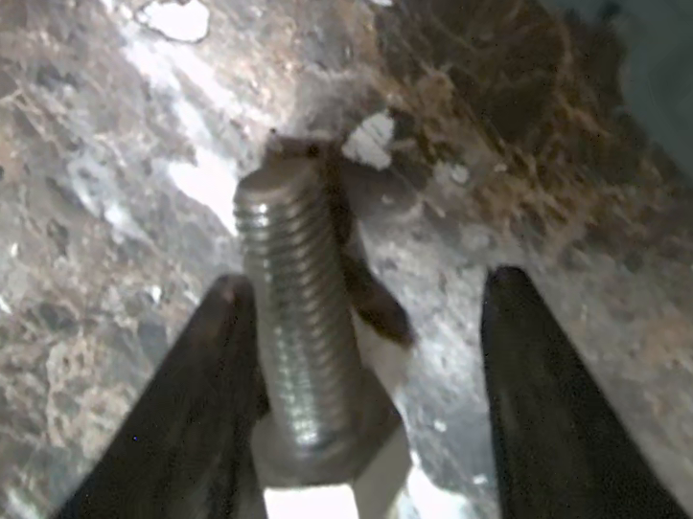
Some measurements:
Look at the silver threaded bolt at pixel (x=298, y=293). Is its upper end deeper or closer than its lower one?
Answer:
closer
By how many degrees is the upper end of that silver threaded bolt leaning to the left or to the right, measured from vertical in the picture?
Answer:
12° left
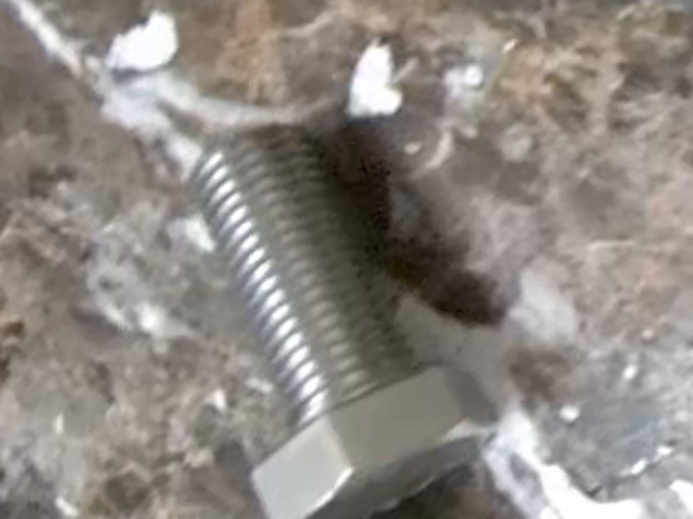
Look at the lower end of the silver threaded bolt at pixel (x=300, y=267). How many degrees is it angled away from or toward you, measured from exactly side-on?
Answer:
22° toward
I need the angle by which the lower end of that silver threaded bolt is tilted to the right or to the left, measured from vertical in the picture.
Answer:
23° right
